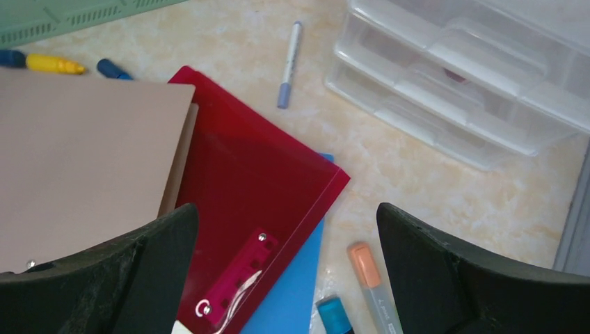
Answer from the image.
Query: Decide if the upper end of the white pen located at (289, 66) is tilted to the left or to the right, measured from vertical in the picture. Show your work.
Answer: Ends: upper (298, 20); lower (281, 108)
Result: To the right.
